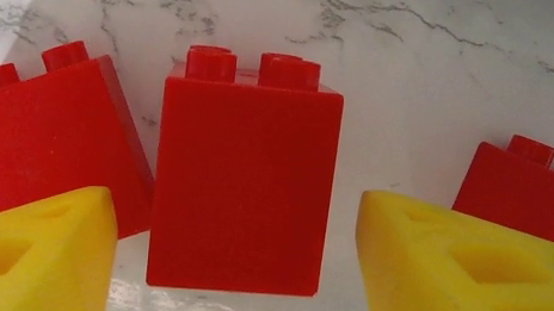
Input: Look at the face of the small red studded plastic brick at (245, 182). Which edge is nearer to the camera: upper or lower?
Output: the upper edge
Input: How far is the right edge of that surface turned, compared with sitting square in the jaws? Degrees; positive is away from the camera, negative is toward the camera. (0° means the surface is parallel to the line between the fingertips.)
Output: 3
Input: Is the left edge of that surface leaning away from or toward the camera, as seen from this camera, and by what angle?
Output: 4° toward the camera
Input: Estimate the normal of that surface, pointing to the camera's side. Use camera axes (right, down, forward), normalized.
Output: [0.13, 0.27, -0.95]
